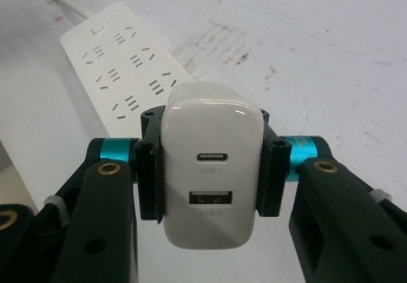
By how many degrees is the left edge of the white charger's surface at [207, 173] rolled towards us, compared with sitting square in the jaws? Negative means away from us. -4
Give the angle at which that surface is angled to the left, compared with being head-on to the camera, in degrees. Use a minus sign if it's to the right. -2
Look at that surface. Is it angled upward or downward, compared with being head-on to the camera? downward
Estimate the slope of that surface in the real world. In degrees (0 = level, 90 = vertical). 45°
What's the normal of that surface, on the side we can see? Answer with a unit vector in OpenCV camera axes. [0.02, 0.30, -0.95]
